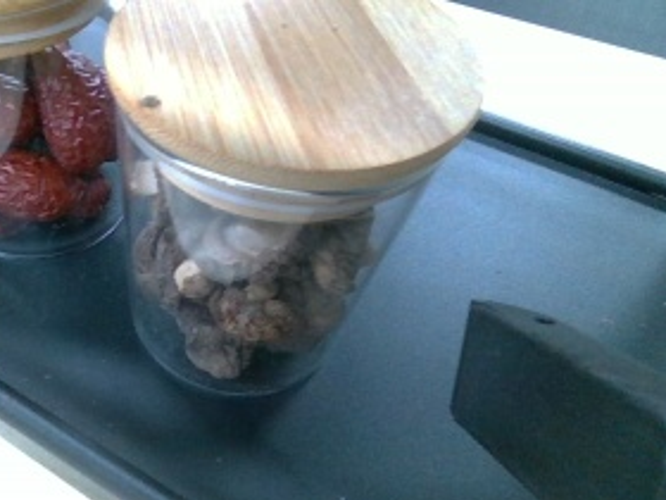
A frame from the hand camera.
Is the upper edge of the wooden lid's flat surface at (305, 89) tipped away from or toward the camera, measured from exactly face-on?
away

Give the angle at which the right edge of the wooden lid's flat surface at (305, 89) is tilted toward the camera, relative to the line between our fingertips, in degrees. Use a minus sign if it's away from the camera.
0

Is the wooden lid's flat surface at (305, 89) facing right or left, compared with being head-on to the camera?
right

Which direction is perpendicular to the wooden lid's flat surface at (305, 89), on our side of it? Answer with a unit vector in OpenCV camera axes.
(0.26, -0.61, -0.75)

